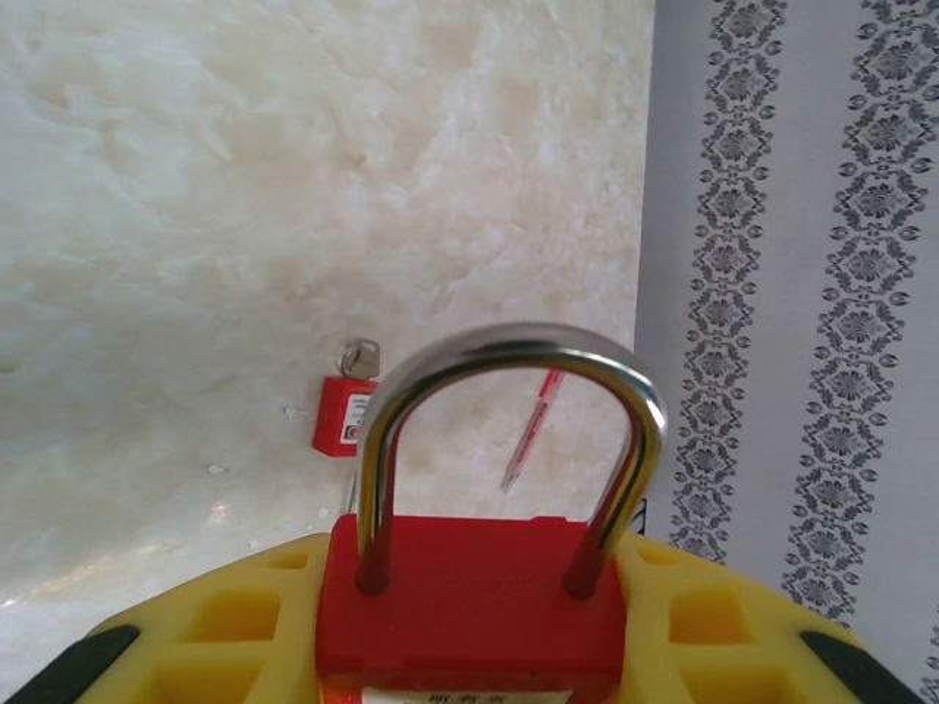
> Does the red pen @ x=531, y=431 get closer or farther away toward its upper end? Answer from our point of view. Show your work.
Ends: upper x=558, y=371; lower x=503, y=491
Axis, lower to upper (right, down, forward): x=0.43, y=-0.85, z=0.30
Result: farther away
